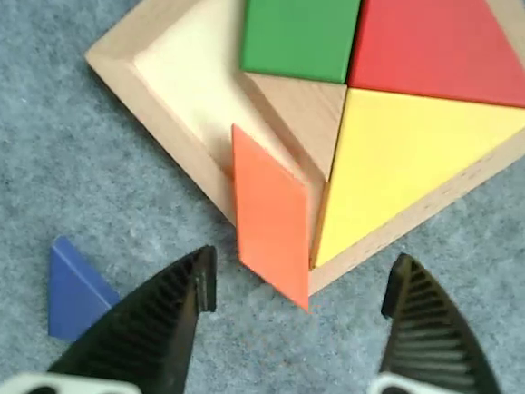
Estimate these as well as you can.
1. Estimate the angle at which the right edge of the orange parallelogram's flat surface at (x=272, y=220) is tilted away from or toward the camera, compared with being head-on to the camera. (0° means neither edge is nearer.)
Away by 8 degrees.
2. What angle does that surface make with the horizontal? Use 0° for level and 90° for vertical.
2 degrees.
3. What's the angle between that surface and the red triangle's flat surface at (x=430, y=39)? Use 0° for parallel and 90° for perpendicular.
3 degrees.
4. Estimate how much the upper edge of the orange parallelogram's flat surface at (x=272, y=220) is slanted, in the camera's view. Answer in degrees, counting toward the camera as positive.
23
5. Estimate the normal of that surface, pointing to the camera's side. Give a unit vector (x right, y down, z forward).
[0.10, 0.34, -0.94]
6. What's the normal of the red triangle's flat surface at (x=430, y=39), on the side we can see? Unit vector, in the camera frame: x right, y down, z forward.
[0.04, 0.34, -0.94]
